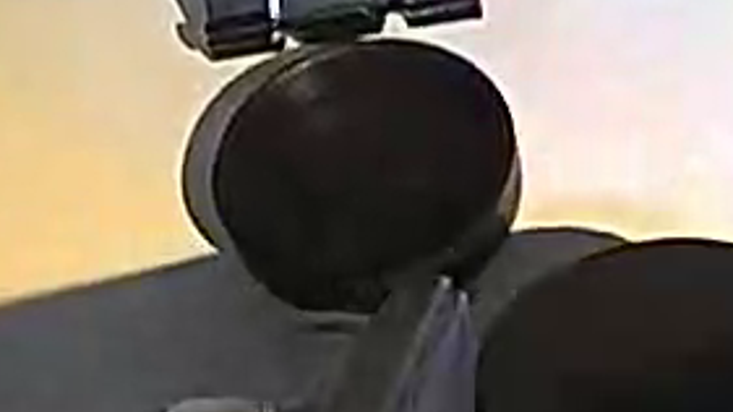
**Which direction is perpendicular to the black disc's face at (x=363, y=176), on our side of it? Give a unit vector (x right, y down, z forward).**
x=-0.33, y=-0.50, z=-0.80

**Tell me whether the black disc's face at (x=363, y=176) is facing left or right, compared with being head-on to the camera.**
left

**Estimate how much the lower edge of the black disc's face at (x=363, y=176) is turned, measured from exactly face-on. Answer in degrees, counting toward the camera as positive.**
33

